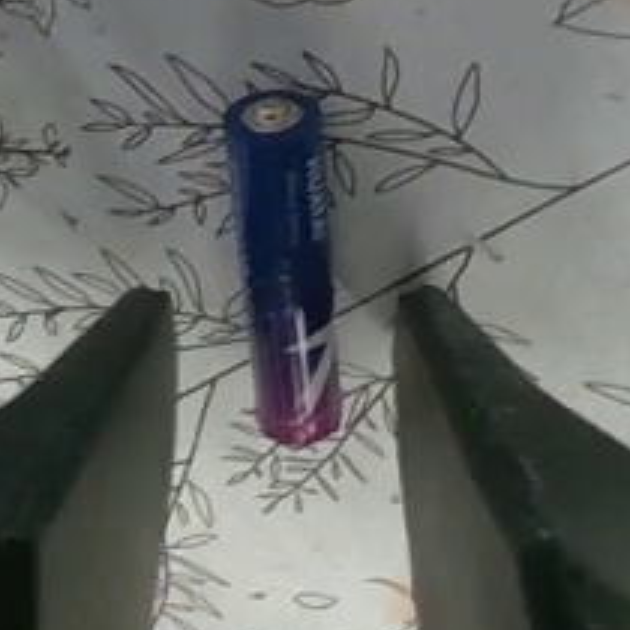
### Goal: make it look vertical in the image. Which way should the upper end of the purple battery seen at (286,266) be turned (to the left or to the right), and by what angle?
turn it right by 4 degrees

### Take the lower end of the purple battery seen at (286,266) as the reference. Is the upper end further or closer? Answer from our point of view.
closer

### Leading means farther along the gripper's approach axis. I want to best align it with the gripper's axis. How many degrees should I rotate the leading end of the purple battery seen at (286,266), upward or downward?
turn it down by 72 degrees

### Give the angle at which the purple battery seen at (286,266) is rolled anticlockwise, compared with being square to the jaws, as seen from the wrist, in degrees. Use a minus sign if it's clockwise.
3

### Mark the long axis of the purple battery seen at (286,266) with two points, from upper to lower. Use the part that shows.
(273,89) and (300,446)

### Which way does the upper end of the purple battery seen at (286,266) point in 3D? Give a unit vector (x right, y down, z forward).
(-0.05, -0.77, -0.63)

